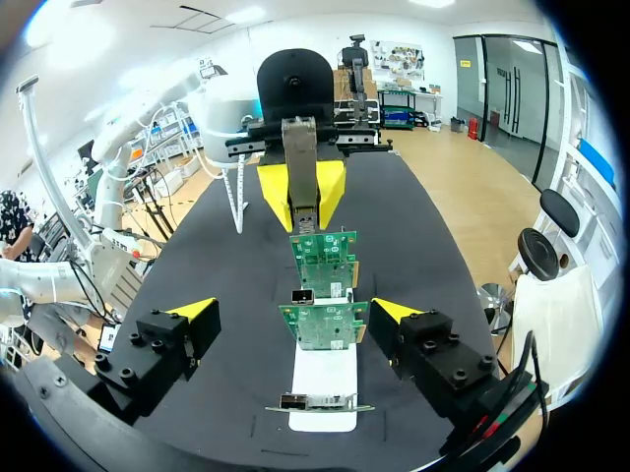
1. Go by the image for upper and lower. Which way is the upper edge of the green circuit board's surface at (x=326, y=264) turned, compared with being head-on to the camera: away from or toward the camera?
toward
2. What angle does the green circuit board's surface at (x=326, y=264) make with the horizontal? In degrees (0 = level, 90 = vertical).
90°
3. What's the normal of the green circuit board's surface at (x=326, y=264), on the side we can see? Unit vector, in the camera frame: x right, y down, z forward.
x=0.00, y=0.68, z=-0.73
